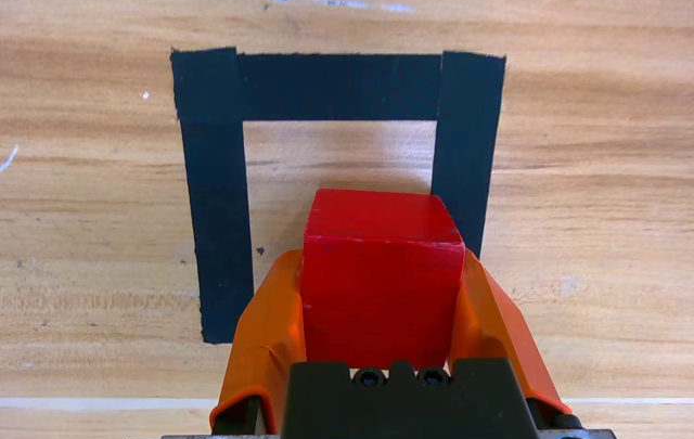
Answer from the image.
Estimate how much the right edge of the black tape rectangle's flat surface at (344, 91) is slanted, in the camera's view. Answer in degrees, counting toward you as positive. -1
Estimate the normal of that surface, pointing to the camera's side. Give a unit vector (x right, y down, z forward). [0.02, 0.30, -0.95]
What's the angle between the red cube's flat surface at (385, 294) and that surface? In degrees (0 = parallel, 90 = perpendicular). 5°.
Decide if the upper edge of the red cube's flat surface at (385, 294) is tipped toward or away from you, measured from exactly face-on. Toward me.
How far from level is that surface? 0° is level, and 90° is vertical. 5°.
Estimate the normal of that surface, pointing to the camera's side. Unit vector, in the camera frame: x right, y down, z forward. [0.00, 0.38, -0.92]
